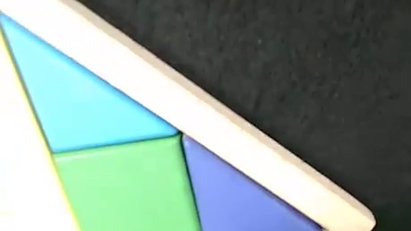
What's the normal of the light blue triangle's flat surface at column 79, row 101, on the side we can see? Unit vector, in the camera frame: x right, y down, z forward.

(-0.20, 0.22, -0.96)

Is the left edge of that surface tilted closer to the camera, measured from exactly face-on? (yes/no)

no

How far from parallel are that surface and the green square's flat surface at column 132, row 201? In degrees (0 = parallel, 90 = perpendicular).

1 degree

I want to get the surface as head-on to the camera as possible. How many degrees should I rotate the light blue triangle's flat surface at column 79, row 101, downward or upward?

turn it up by 14 degrees

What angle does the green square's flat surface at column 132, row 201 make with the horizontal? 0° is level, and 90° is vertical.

1 degree

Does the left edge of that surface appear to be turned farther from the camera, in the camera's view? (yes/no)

yes

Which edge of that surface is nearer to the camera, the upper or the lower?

upper

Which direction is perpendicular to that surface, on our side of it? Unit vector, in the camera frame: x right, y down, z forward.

(-0.20, 0.21, -0.96)

